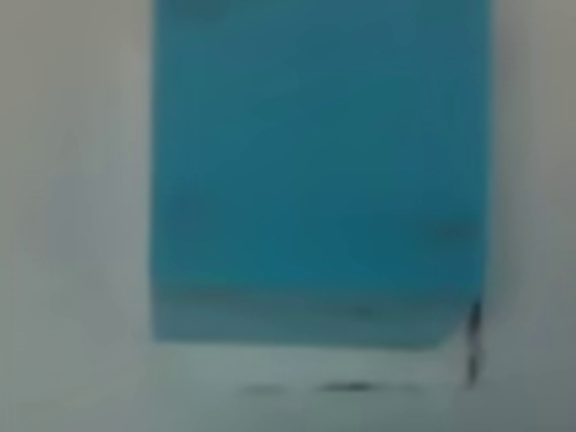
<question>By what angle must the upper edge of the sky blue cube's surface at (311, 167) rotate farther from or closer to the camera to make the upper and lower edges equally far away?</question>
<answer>turn it 19° closer to the camera</answer>
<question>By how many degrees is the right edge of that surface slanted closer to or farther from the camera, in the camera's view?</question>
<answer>7° farther</answer>
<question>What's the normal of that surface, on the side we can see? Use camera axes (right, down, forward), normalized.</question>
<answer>x=0.10, y=-0.29, z=-0.95</answer>
